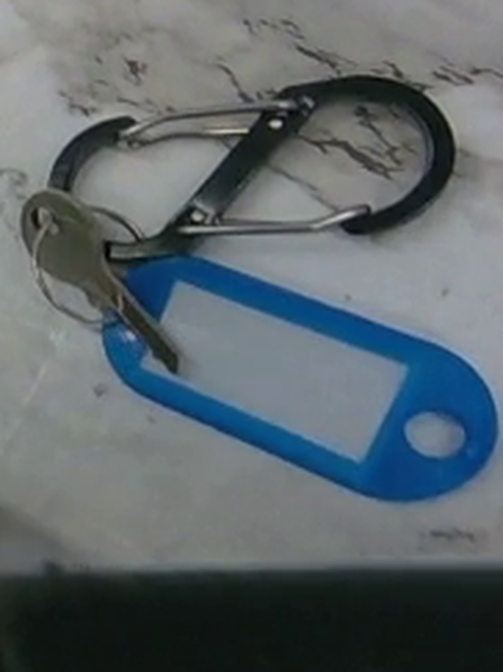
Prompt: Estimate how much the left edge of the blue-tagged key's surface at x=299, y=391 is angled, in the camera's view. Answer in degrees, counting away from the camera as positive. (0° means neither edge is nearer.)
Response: 1

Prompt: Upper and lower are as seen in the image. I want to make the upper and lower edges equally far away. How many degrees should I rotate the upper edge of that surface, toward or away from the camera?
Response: 0 deg

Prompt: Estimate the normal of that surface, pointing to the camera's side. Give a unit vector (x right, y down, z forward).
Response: (-0.04, -0.05, -1.00)

